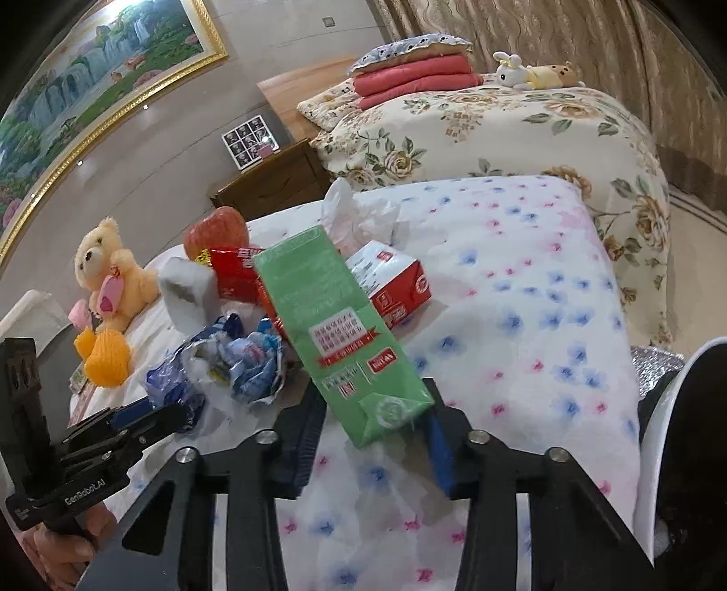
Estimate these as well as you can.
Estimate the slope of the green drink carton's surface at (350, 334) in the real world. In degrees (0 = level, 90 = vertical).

31°

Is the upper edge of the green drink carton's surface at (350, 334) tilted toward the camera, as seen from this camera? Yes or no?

no

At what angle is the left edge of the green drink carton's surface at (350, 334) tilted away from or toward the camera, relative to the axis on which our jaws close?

4° toward

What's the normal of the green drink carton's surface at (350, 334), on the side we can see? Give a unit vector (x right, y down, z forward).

[0.05, -0.44, -0.89]

